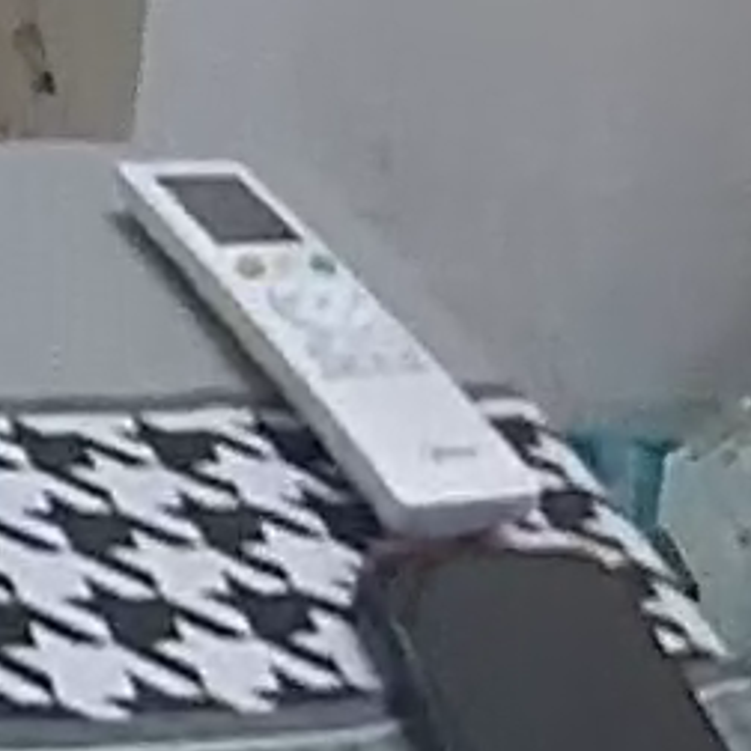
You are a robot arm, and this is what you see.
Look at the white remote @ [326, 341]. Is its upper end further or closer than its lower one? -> further
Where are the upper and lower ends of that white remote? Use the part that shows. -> [140, 147] and [500, 543]
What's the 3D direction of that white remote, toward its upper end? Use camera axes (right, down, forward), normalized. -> x=-0.52, y=-0.50, z=0.69
